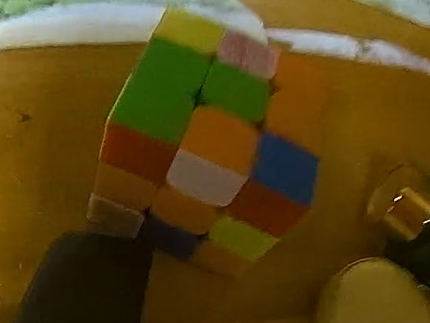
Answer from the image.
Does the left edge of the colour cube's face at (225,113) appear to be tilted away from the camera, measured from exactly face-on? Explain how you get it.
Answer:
Normal (right, down, forward): (0.33, -0.53, -0.78)
Result: no
